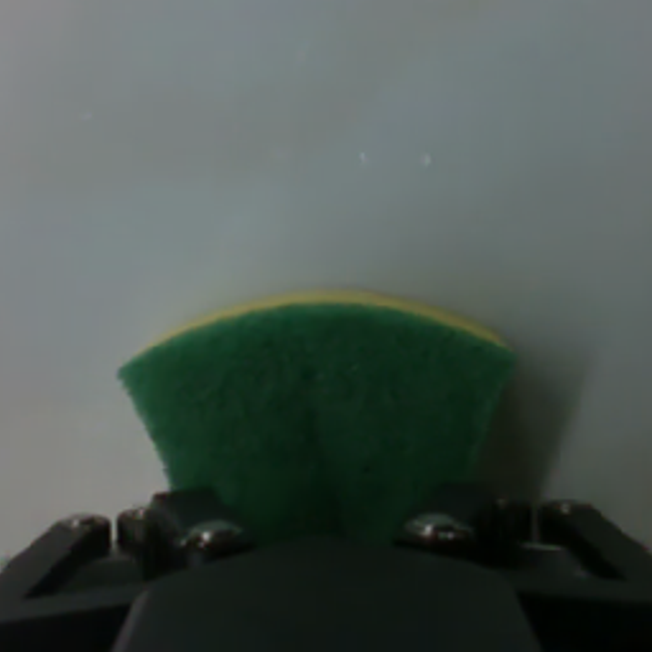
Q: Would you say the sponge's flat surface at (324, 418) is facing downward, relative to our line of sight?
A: no
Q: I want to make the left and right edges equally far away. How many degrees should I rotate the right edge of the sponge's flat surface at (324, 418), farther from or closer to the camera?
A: turn it 4° closer to the camera
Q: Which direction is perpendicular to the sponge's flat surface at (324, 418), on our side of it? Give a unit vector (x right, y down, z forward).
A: x=0.07, y=-0.45, z=-0.89
